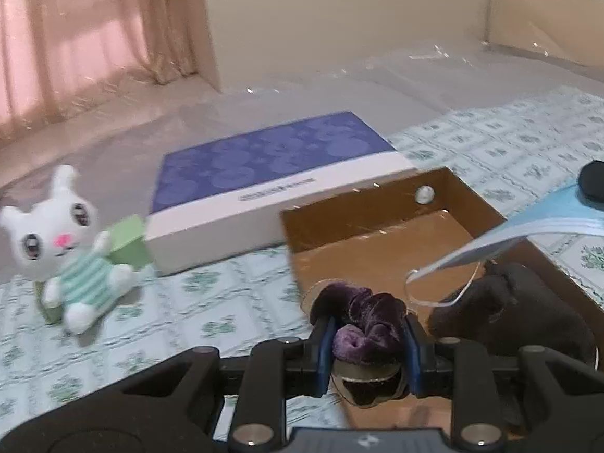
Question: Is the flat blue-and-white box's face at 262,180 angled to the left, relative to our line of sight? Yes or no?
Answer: Yes

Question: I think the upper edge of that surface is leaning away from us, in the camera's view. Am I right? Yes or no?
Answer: Yes

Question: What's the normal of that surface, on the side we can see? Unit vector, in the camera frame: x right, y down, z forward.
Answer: (-0.17, -0.81, -0.57)

